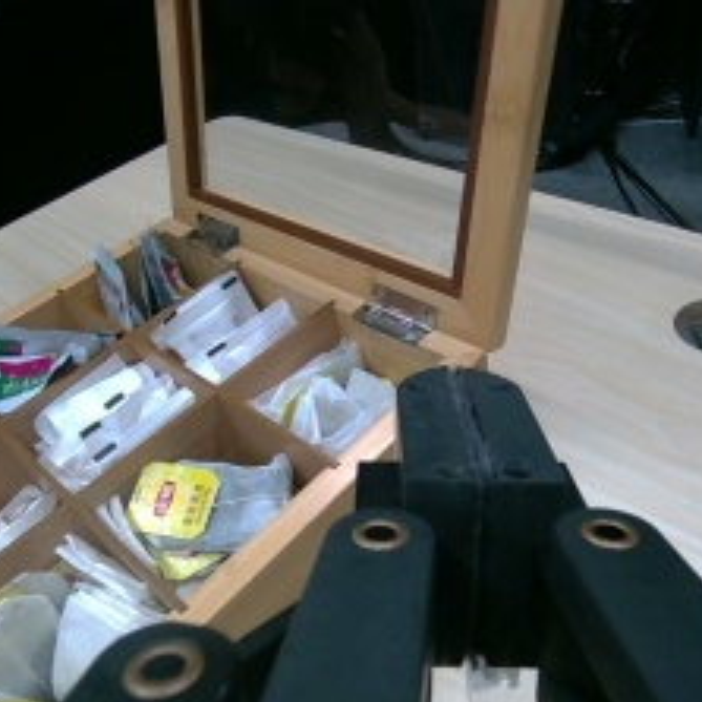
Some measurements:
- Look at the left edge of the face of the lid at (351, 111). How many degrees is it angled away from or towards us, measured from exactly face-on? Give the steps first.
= Normal (right, down, forward): (-0.65, 0.26, -0.71)
Result: away by 40 degrees
